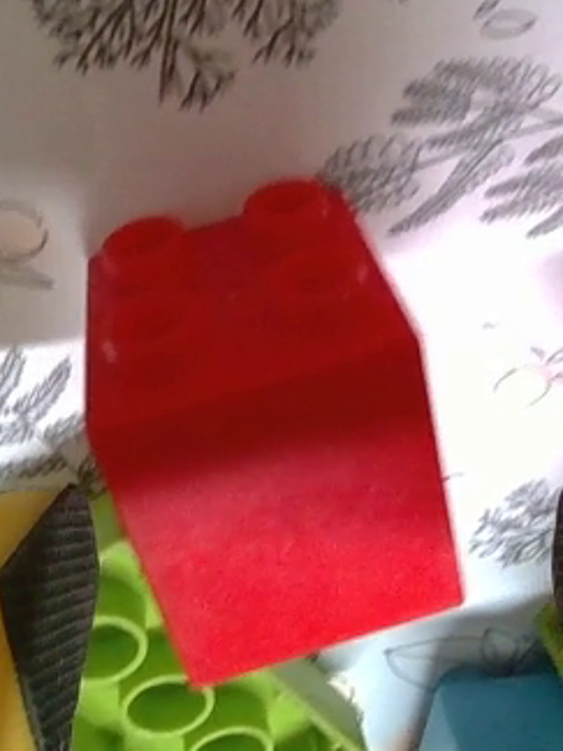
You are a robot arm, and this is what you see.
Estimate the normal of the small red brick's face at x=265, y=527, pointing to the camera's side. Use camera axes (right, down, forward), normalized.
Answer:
(0.13, 0.59, -0.80)
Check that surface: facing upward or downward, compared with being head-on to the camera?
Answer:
Downward
